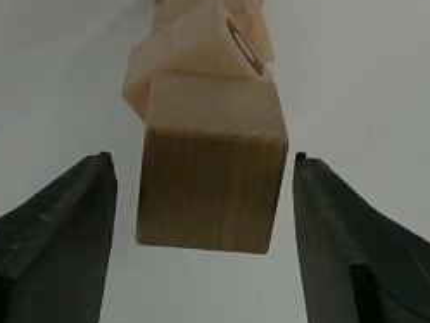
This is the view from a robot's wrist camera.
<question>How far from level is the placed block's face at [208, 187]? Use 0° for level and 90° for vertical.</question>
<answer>4 degrees</answer>
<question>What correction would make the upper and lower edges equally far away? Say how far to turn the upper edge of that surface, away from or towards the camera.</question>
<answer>Turn it 31 degrees away from the camera</answer>
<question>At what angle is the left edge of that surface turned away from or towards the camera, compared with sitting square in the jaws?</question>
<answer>1 degree away from the camera</answer>
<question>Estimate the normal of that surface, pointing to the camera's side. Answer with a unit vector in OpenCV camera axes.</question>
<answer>x=-0.03, y=0.48, z=-0.88</answer>
